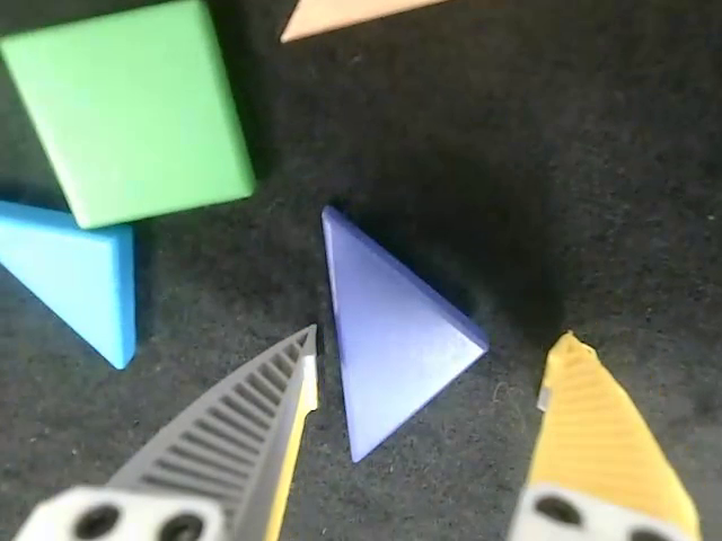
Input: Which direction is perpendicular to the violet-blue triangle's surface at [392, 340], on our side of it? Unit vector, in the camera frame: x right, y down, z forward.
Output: (0.01, 0.39, -0.92)
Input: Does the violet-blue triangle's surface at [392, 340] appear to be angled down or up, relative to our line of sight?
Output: Down
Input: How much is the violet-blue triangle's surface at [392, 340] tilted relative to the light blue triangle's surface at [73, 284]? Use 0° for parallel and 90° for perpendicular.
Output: 0 deg
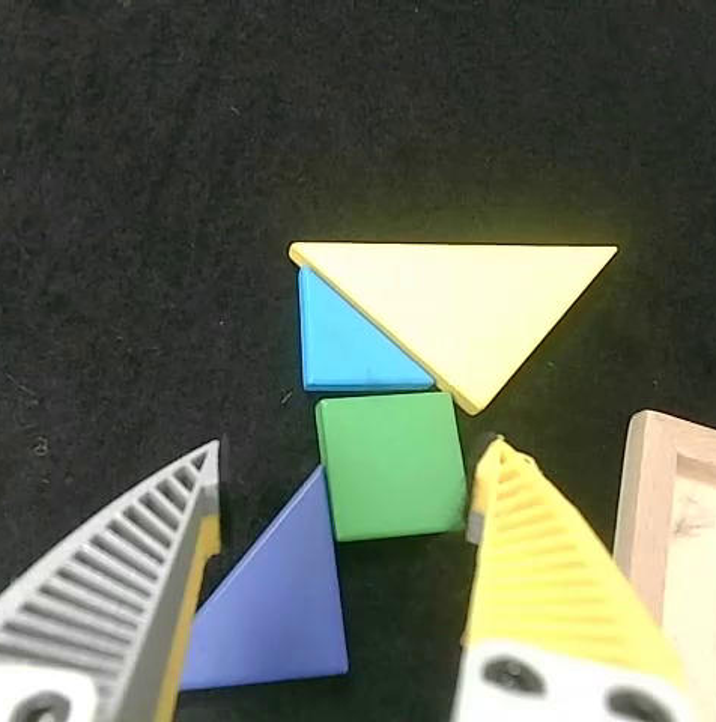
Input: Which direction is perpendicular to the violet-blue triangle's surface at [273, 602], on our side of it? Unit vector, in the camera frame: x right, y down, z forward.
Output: (0.24, -0.31, -0.92)
